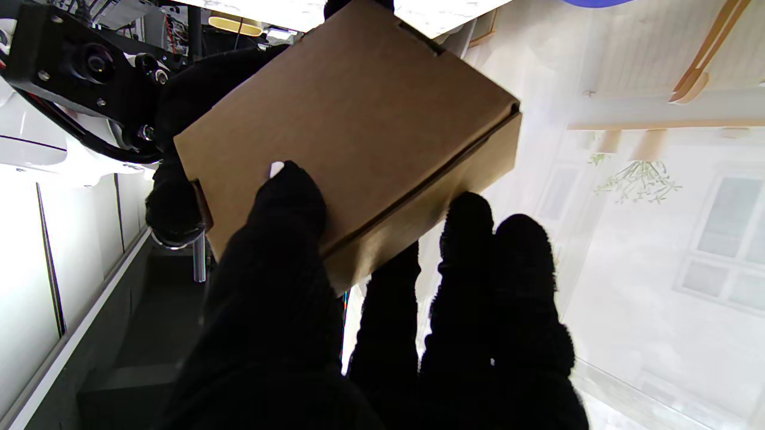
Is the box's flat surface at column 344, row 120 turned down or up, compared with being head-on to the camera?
up
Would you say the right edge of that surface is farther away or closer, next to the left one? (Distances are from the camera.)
closer
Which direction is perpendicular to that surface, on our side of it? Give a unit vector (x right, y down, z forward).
(-0.29, -0.43, -0.85)
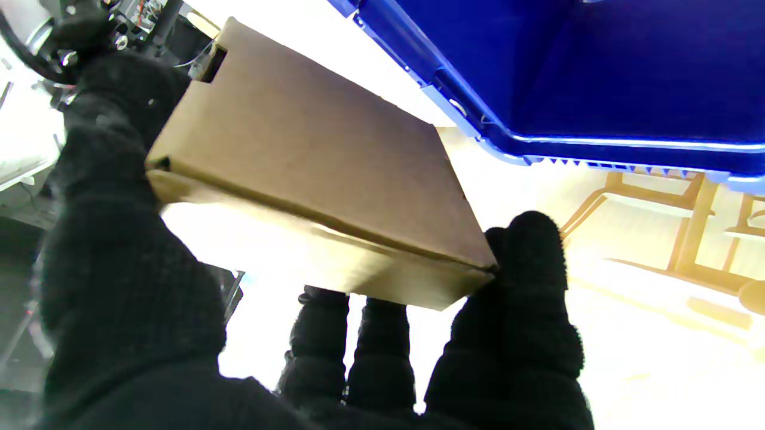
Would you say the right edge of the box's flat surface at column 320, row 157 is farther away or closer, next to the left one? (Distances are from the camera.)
farther away
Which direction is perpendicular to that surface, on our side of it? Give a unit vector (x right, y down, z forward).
(0.47, -0.63, -0.62)
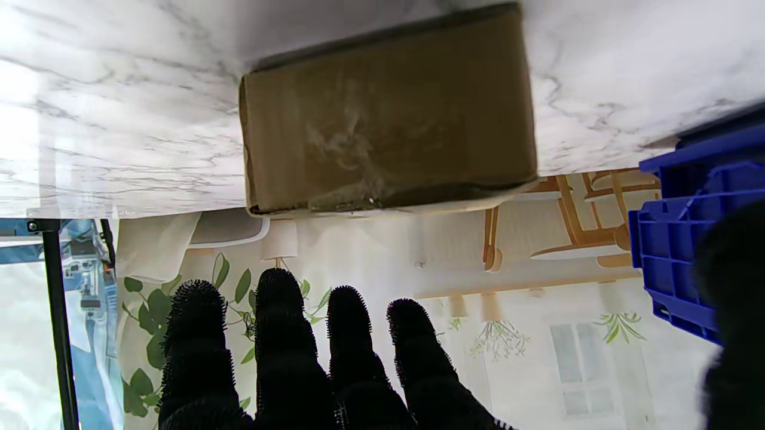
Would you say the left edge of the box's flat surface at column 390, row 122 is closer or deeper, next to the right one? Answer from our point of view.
deeper
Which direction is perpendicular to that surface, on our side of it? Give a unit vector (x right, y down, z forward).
(-0.23, 0.09, -0.97)
